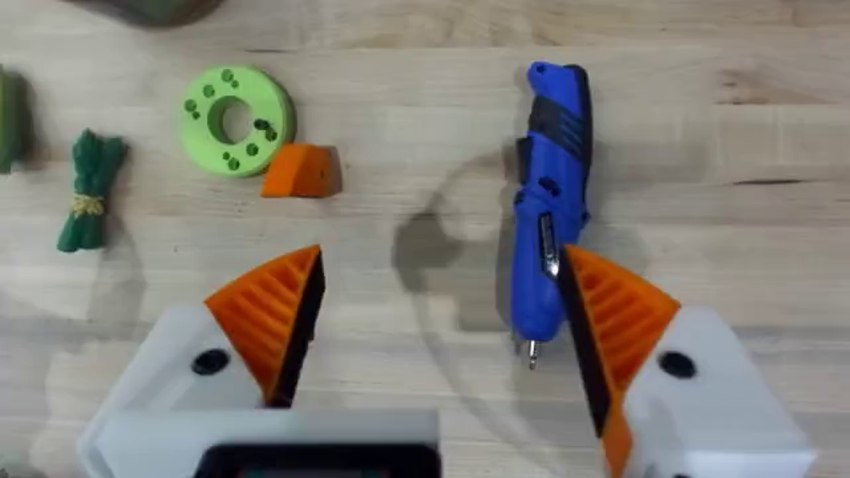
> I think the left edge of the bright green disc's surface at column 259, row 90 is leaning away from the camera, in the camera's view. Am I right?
yes
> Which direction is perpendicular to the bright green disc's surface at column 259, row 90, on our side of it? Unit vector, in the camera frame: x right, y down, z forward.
(-0.09, 0.08, -0.99)
